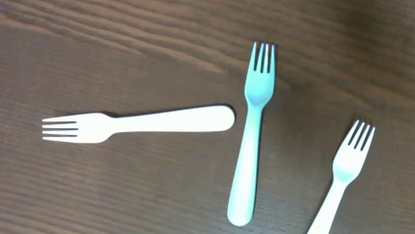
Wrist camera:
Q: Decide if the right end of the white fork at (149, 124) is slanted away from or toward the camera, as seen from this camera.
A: toward
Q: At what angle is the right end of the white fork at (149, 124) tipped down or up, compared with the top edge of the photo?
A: 4 degrees up
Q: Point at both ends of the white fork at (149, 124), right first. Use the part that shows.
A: (234, 117) and (41, 132)
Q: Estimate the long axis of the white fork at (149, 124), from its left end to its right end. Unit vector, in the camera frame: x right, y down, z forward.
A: [0.96, -0.10, -0.28]
